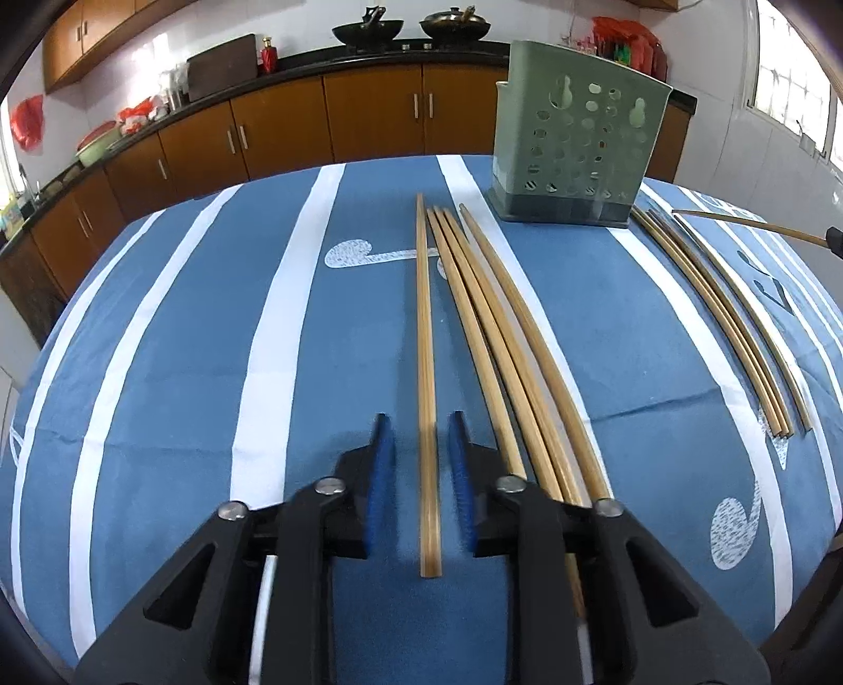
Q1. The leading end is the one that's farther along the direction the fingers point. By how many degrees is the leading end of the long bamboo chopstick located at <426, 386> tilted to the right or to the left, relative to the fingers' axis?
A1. 1° to the left

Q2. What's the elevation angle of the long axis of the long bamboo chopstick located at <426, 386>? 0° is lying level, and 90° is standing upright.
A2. 1°

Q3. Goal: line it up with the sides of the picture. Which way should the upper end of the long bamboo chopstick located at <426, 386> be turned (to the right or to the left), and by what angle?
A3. turn it 2° to the right

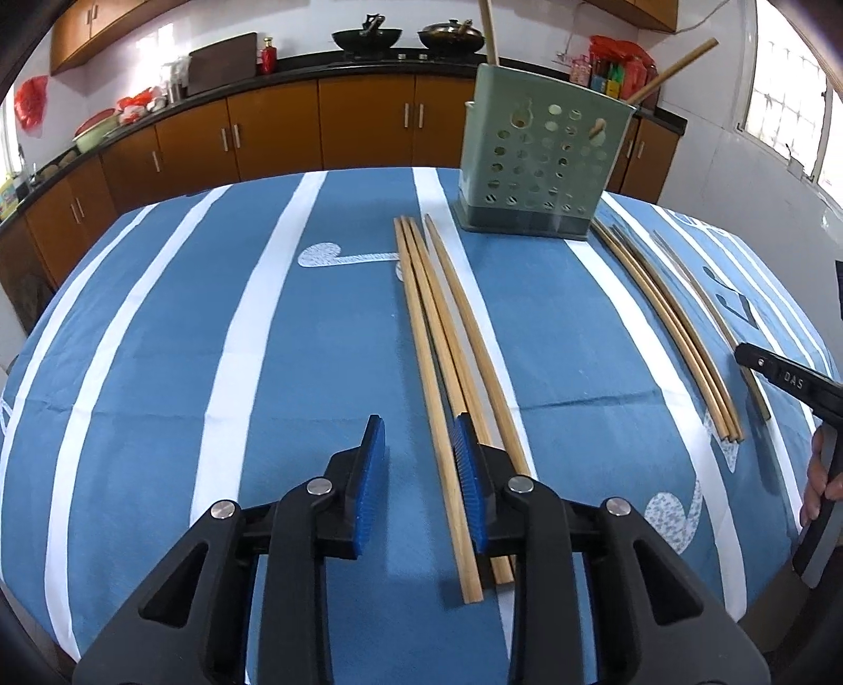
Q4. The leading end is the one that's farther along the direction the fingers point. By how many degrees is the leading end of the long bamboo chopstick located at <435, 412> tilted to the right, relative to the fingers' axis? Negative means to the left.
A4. -10

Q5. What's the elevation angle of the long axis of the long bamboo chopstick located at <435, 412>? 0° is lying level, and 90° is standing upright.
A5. 1°

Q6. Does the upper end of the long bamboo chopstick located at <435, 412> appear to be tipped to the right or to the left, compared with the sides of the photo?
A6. to the left

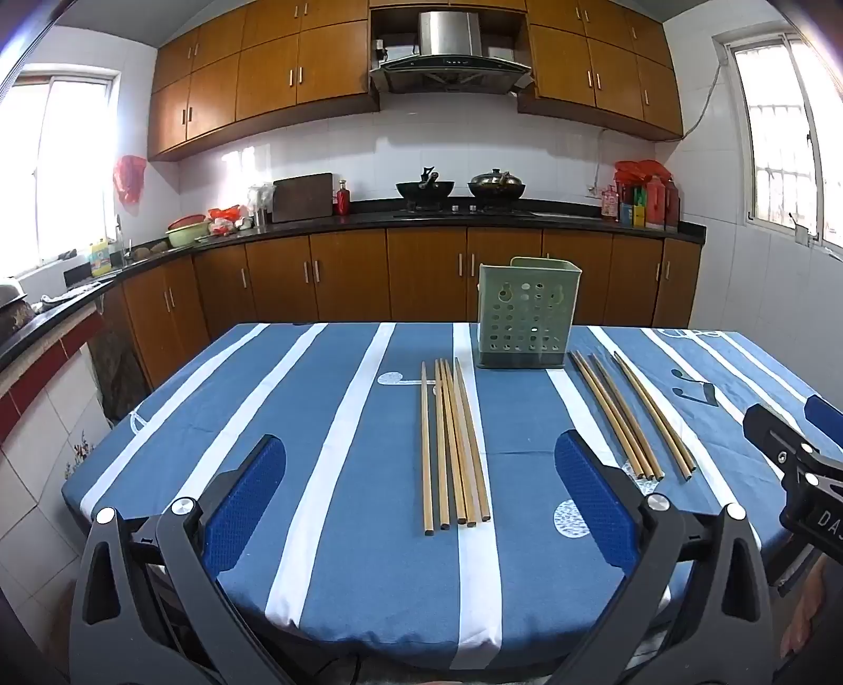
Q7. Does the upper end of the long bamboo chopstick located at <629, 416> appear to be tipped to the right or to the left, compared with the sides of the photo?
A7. to the left

